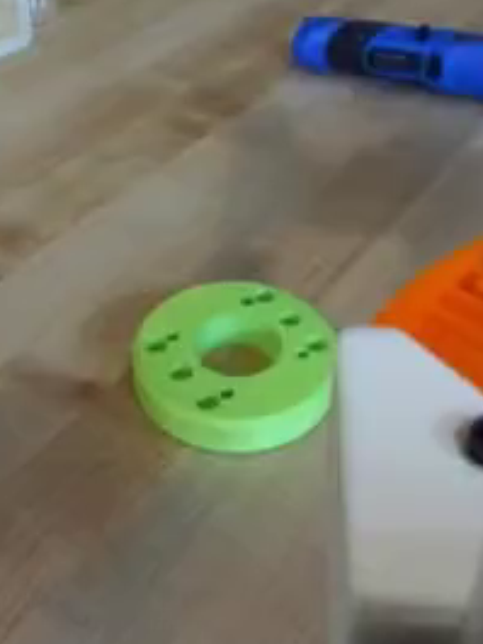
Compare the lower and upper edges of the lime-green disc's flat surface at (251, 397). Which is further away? upper
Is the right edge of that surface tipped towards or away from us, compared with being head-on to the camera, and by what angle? 0 degrees
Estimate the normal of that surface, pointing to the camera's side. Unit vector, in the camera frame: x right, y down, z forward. x=0.00, y=-0.72, z=-0.69
